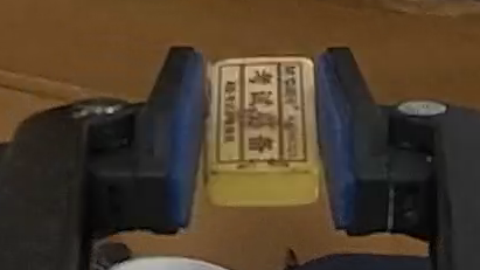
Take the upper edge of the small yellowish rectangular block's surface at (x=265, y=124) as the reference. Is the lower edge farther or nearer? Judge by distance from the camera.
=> nearer
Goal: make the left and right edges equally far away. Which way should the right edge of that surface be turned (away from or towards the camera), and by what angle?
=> turn it 3° away from the camera
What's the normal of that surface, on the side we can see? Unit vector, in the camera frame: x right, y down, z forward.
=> [-0.06, -0.50, -0.86]
